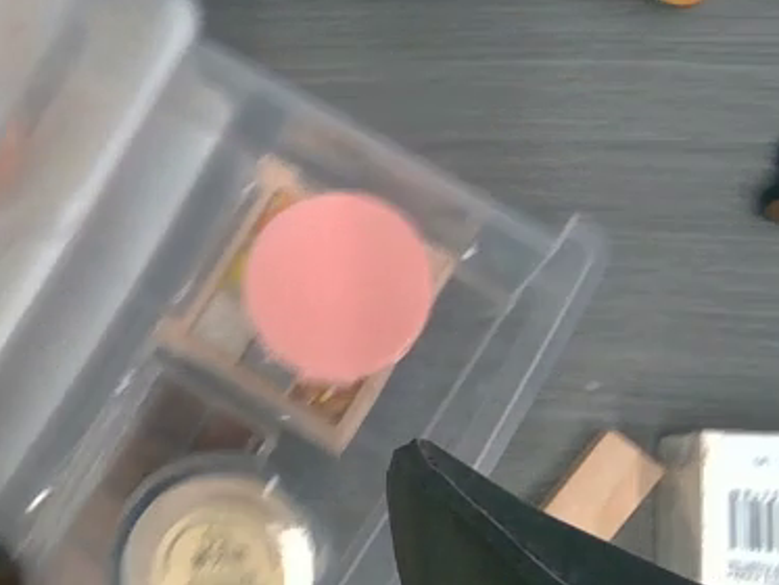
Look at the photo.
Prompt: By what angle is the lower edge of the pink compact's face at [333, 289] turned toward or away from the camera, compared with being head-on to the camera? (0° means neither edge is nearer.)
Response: Toward the camera by 9 degrees.

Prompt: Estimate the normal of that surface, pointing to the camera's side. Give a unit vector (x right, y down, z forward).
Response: (0.02, -0.16, -0.99)

